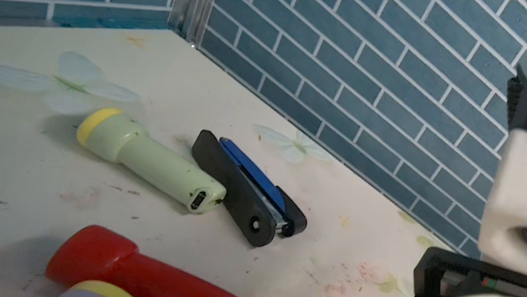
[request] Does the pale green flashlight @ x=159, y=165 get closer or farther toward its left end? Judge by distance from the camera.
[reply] Farther
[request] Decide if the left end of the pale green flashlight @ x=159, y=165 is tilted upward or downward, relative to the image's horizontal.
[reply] Up
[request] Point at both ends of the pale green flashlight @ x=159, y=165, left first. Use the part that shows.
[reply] x=87, y=117 and x=218, y=204
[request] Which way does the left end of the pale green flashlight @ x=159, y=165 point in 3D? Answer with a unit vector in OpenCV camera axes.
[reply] x=-0.75, y=-0.60, z=0.29
